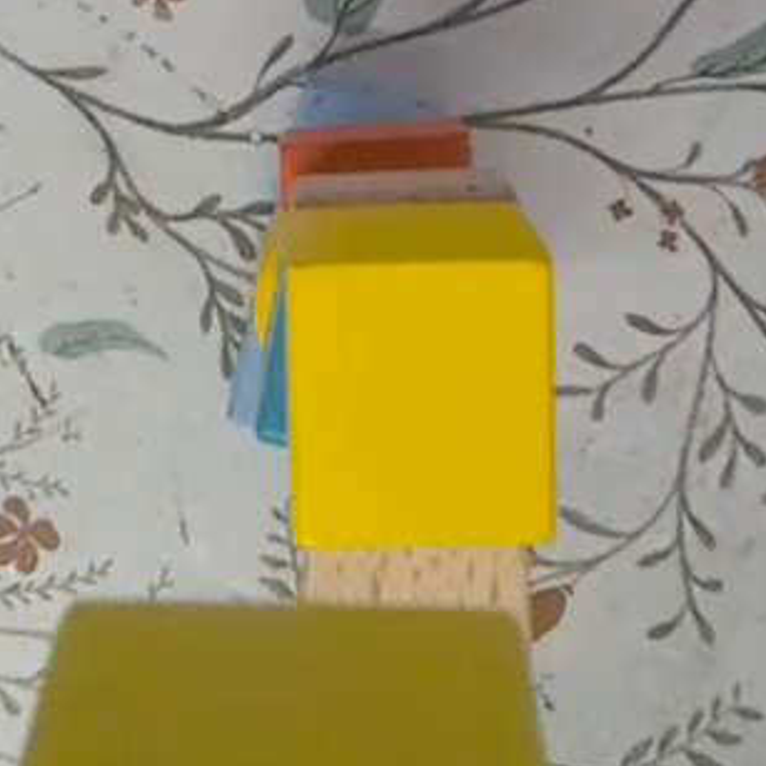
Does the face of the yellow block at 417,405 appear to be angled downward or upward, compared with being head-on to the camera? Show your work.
Normal (right, down, forward): x=0.04, y=0.28, z=-0.96
Result: Down

